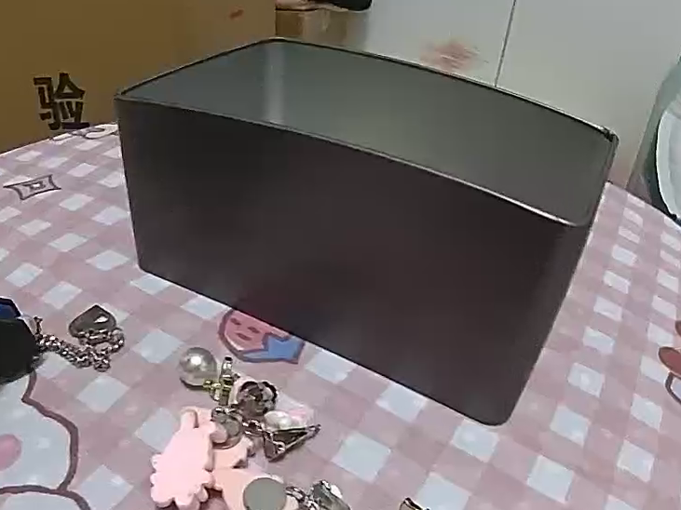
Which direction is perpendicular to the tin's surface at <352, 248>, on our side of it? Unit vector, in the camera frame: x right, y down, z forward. (-0.47, 0.45, -0.76)
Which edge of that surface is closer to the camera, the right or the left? Right.
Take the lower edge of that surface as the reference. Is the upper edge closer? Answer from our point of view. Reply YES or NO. YES
